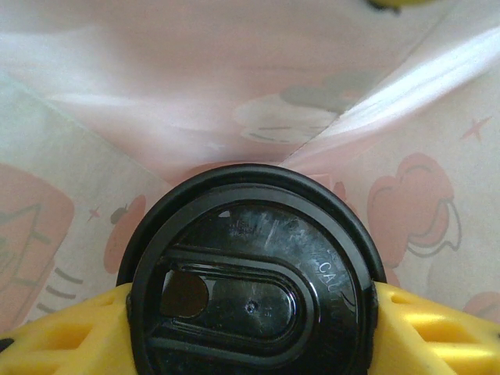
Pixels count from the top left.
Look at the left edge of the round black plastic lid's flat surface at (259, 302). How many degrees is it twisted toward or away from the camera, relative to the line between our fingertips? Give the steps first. Normal (right, down, forward): x=0.01, y=-0.18, z=-0.98
Line between the fingertips: x=1.00, y=-0.02, z=-0.02
Result: 2° toward.
